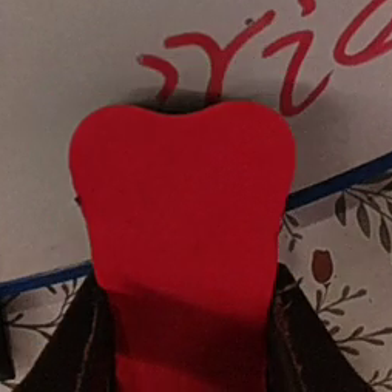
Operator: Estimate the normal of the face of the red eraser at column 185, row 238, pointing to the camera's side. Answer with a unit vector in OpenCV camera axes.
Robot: x=-0.05, y=0.14, z=-0.99
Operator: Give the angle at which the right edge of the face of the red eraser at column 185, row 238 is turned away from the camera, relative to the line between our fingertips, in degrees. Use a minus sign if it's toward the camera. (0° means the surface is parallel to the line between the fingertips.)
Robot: -3
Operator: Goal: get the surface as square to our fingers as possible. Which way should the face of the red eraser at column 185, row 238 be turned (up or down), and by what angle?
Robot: Turn it 36° down.
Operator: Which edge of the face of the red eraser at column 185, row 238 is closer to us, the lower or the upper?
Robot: Upper.
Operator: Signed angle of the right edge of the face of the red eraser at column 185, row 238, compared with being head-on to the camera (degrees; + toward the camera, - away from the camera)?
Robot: 4
